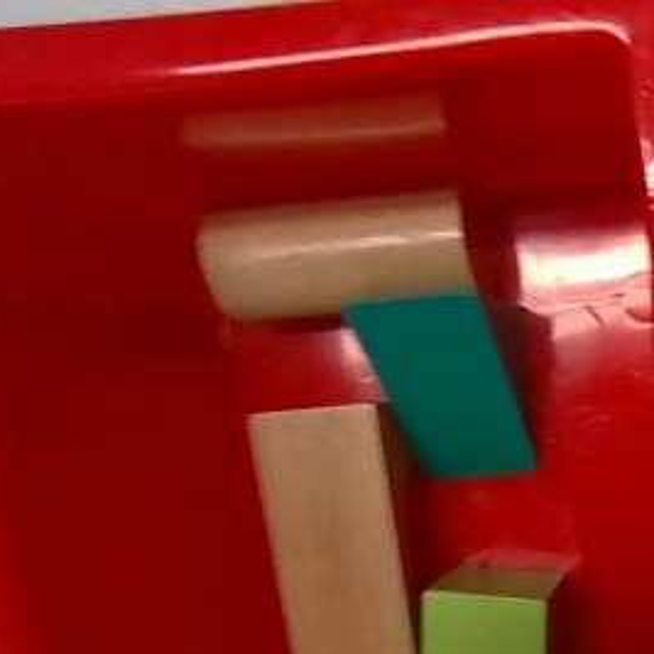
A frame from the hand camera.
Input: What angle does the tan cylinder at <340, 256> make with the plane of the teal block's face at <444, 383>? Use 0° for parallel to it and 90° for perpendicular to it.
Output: 0 degrees
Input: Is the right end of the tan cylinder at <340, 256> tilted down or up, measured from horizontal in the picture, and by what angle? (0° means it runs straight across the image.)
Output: up by 11 degrees
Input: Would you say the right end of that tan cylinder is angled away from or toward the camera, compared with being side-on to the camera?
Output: toward
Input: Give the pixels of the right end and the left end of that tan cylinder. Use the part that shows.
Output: <465, 232> and <206, 282>
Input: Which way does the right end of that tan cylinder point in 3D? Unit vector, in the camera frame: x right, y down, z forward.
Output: x=0.90, y=-0.22, z=-0.38
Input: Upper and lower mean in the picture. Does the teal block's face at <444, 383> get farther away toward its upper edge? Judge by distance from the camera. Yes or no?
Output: no
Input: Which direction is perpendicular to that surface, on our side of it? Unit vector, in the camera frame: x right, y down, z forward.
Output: x=-0.19, y=0.59, z=-0.79
